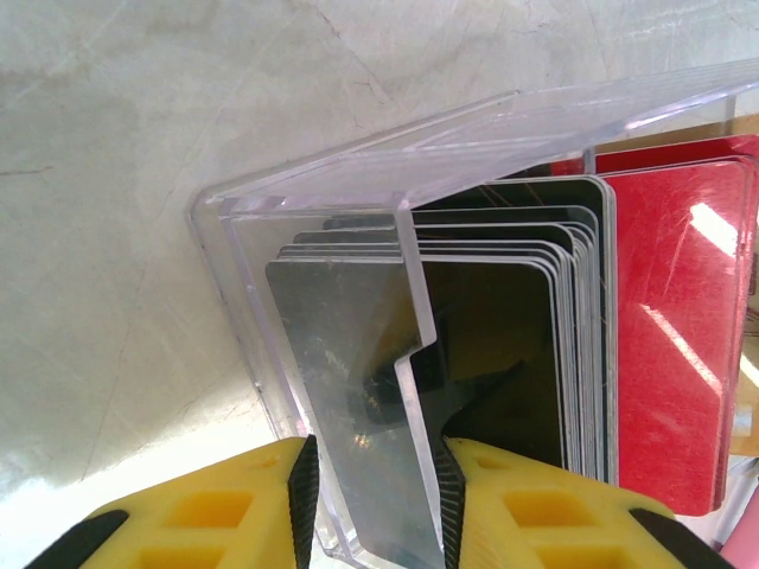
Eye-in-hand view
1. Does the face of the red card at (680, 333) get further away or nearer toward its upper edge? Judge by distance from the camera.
Nearer
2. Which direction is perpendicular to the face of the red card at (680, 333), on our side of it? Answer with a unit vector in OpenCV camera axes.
x=-0.25, y=0.40, z=-0.88
